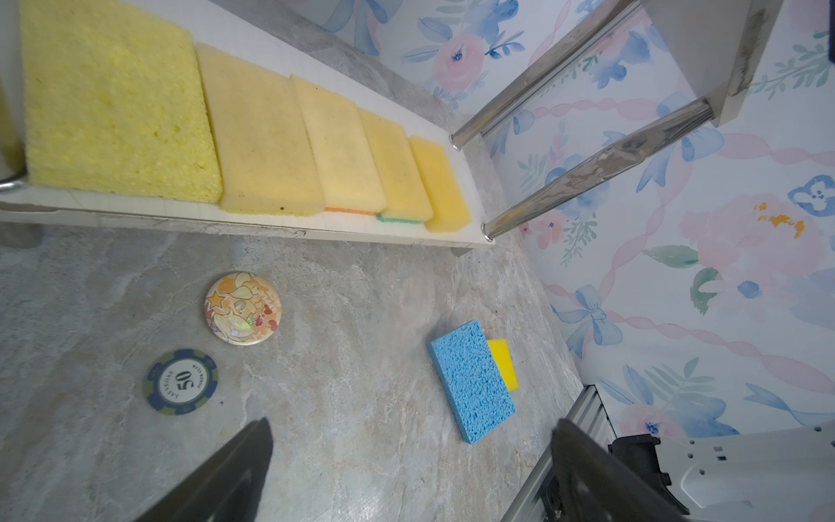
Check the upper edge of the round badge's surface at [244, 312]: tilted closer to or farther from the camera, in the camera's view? Farther from the camera
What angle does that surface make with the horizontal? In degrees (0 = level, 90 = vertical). 2 deg
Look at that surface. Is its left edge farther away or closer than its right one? Closer
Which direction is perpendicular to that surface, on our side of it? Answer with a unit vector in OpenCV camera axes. [0.70, -0.36, -0.61]
